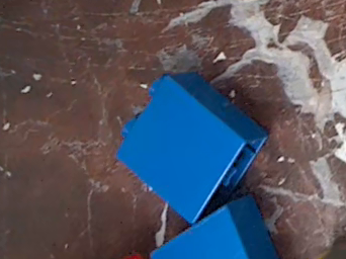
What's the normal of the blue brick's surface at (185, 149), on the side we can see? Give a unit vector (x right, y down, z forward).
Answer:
[-0.58, 0.10, -0.81]
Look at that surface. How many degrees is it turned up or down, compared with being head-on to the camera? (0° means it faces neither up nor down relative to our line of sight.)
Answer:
Down by 9°.
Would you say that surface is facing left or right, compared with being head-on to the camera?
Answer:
Left.
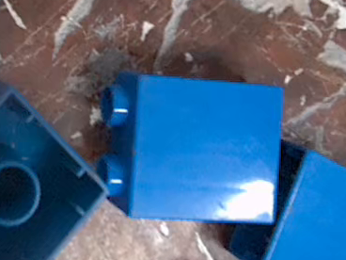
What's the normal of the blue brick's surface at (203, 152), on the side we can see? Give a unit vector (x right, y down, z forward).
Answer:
[0.43, 0.15, -0.89]
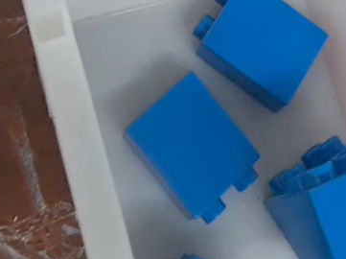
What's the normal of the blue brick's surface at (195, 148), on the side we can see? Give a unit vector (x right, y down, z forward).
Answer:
[0.16, -0.16, -0.97]
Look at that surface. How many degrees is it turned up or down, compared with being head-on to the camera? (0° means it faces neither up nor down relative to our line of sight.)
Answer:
Up by 8°.
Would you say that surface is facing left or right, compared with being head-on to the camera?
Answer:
Right.
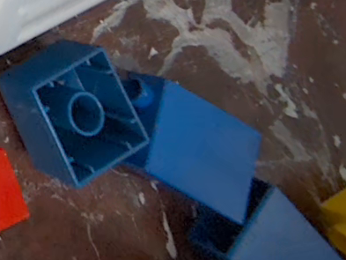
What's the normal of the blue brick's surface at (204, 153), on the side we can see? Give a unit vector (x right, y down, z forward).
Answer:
[0.70, 0.12, -0.70]
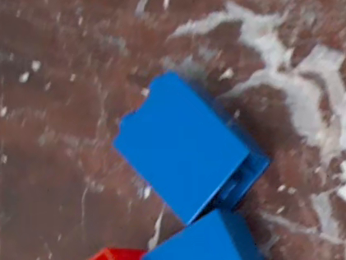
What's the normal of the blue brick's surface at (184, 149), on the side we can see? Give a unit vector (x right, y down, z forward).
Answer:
[-0.57, -0.20, -0.80]
